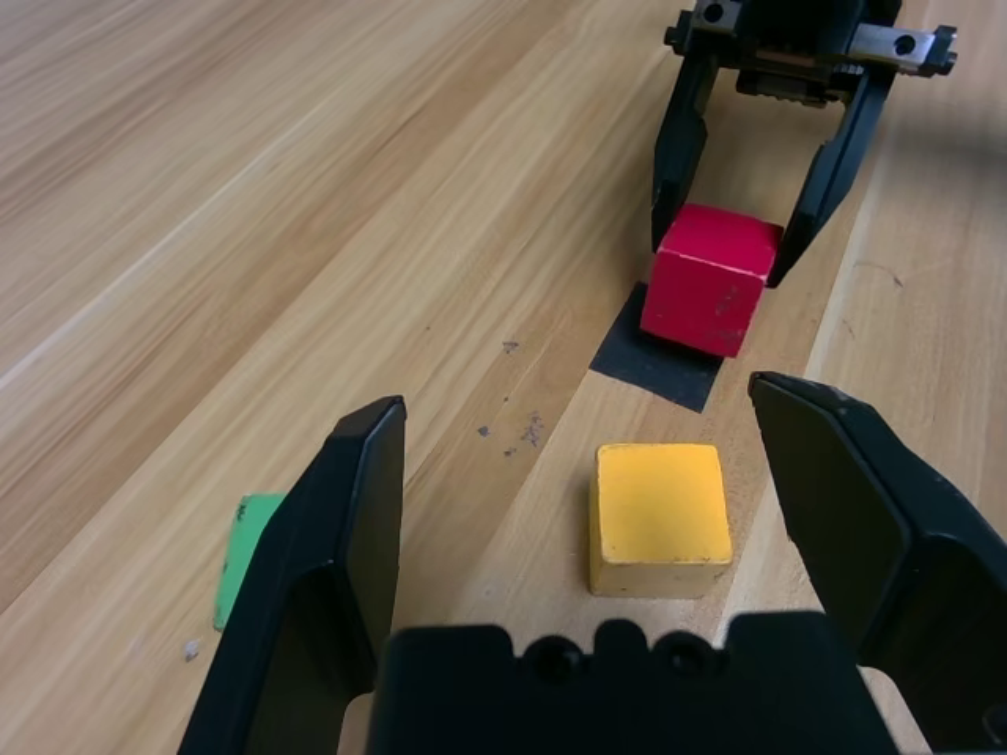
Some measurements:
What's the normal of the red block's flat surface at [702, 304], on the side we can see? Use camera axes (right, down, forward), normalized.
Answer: [-0.47, 0.65, -0.60]
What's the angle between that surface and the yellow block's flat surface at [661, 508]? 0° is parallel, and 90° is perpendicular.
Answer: 81 degrees
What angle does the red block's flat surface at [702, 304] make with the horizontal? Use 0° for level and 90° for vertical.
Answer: 80 degrees
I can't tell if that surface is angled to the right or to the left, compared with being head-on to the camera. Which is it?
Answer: Left
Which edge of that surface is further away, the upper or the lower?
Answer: Lower
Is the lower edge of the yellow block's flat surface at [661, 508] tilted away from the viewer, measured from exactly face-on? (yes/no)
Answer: No
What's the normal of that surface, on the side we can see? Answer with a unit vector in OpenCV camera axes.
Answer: [-0.03, -0.54, -0.84]
